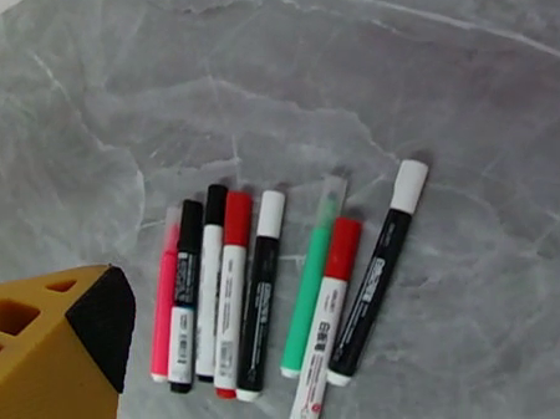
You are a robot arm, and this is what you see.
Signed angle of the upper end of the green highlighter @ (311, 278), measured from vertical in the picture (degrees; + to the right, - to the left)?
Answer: 14
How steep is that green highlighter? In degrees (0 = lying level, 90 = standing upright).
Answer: 1 deg
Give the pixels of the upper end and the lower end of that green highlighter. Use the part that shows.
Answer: (336, 175) and (287, 377)
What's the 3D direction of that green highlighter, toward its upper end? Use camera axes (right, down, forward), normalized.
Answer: [0.26, -0.95, 0.17]
